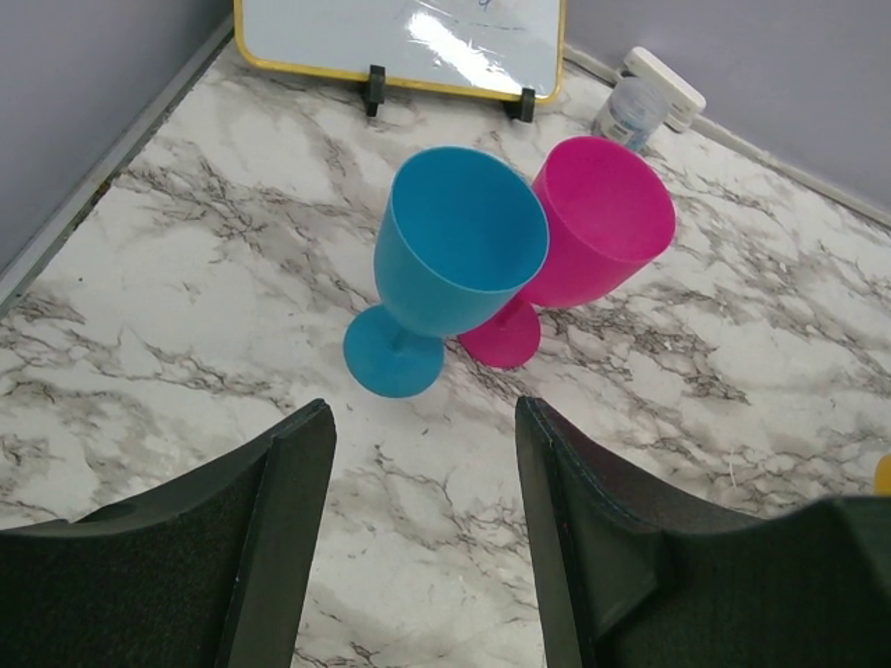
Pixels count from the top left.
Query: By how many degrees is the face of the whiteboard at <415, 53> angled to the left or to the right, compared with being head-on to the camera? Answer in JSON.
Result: {"direction": "right", "degrees": 18}
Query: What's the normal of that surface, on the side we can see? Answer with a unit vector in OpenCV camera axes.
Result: x=0.33, y=0.13, z=-0.93
